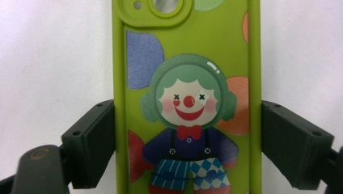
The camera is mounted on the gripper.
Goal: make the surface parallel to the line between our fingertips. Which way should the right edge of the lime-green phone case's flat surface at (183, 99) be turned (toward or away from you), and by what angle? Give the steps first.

Normal (right, down, forward): x=-0.03, y=0.03, z=-1.00
Line between the fingertips: x=1.00, y=0.01, z=0.00
Result: Turn it 2 deg away from me.

